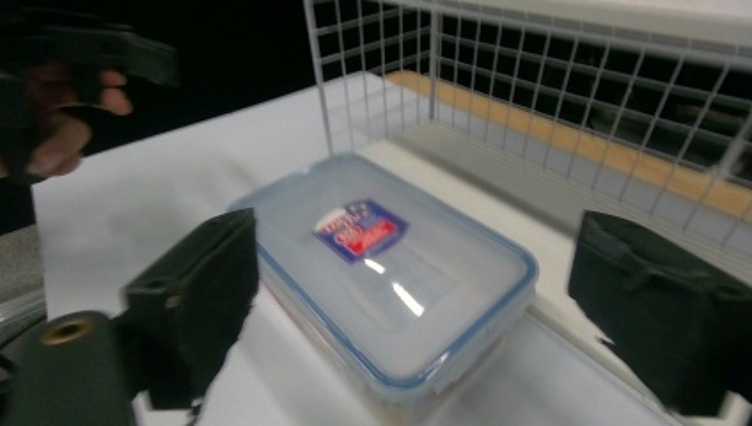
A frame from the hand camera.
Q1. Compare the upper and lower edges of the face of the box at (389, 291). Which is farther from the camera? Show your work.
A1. Normal (right, down, forward): (-0.06, -0.77, -0.64)
Result: The upper edge

